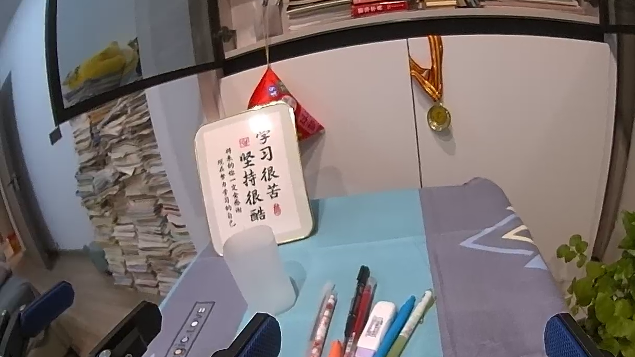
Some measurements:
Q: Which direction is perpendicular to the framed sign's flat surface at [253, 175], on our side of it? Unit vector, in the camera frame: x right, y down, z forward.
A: [-0.08, -0.09, -0.99]
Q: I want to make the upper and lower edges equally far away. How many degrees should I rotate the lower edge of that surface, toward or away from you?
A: Turn it 6° away from me.
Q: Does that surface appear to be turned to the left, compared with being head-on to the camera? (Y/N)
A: Y
